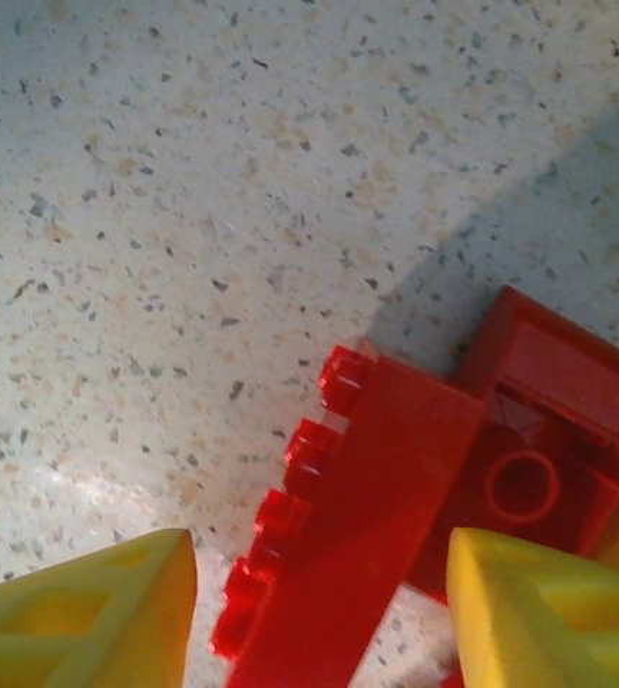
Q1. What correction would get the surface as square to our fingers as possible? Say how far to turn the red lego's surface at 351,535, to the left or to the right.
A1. 0 deg

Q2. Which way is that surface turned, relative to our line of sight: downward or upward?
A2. downward

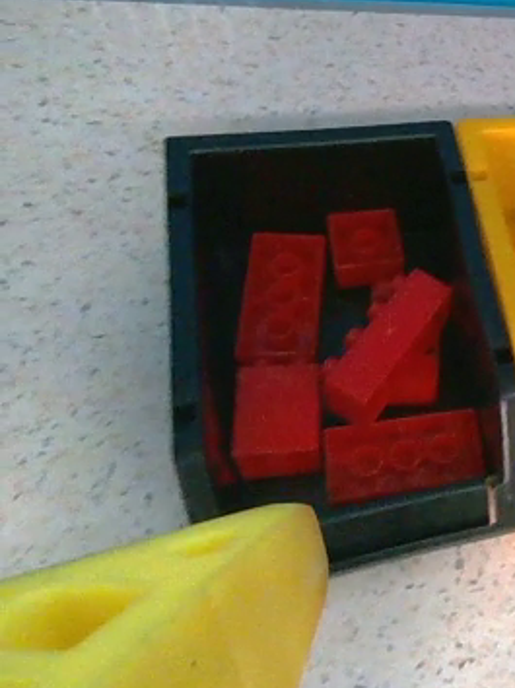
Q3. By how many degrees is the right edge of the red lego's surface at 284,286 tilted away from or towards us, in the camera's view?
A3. towards us by 2 deg

